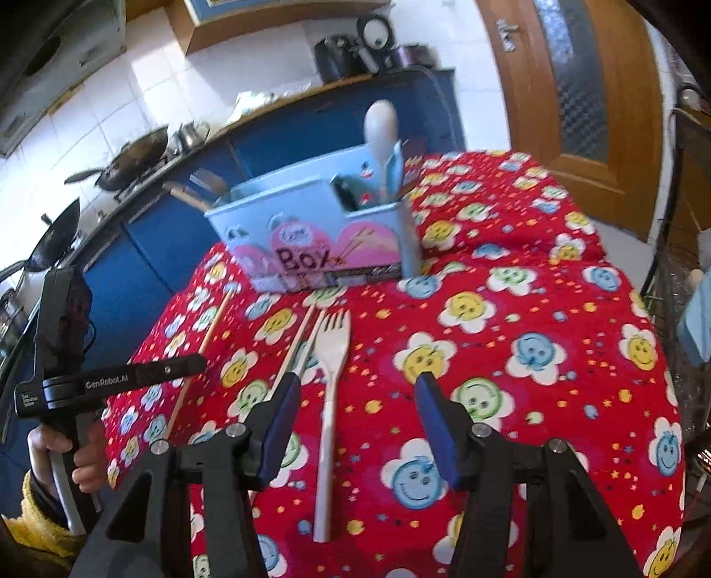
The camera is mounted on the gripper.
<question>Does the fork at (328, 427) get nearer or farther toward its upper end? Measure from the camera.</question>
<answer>Farther.</answer>
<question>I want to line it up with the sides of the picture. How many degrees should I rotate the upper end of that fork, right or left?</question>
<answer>Turn it 3° left.</answer>
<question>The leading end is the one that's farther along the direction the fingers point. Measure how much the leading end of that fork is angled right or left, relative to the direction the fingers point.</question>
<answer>1° right.</answer>
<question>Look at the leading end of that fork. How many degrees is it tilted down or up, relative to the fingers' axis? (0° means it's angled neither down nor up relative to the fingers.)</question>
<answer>31° up.</answer>
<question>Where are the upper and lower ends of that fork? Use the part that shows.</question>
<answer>(336, 309) and (322, 542)</answer>
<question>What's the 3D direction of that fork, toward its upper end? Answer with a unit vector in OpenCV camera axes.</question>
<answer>x=0.01, y=-0.67, z=0.74</answer>
